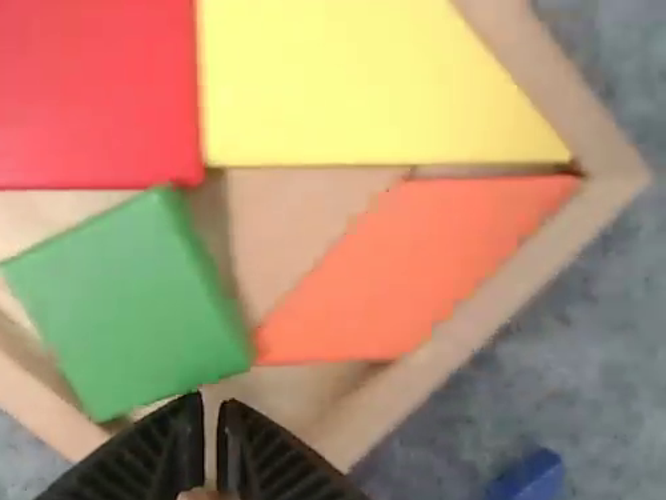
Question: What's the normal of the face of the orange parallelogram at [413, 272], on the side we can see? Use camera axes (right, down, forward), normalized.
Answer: x=0.22, y=0.17, z=-0.96

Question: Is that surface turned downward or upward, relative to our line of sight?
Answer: Downward

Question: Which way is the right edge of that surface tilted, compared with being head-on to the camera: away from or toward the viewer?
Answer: Away from the viewer

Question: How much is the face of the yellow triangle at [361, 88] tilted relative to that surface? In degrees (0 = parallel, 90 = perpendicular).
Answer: 2°

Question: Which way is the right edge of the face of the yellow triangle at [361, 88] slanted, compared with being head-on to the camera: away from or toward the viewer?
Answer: Away from the viewer

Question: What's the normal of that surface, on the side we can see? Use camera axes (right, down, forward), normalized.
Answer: x=0.20, y=0.15, z=-0.97

